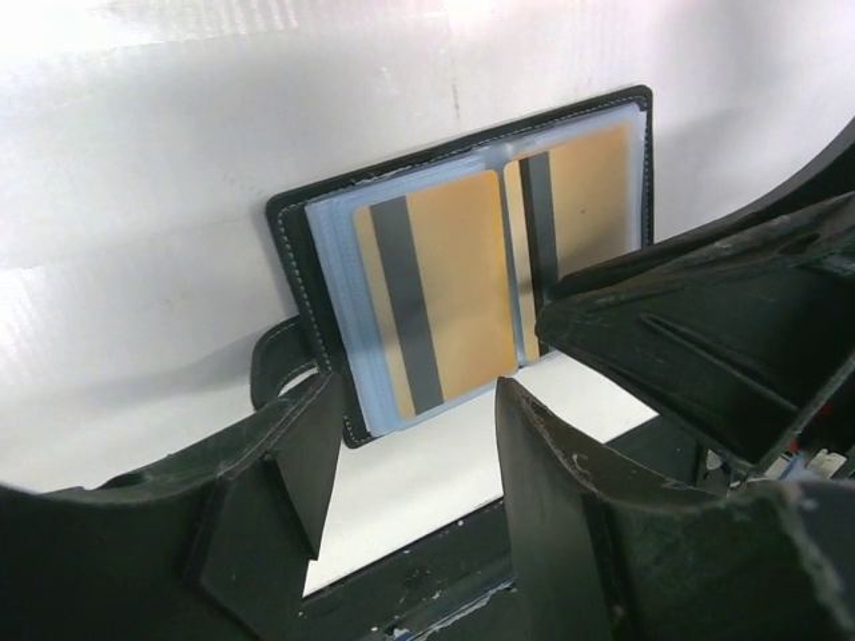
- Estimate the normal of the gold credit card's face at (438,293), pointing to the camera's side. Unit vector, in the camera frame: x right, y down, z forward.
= (0.46, 0.37, -0.81)
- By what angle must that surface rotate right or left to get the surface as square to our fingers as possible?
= turn it left by 31 degrees
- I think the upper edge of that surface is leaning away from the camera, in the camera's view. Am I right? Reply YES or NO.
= NO
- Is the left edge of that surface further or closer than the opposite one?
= closer
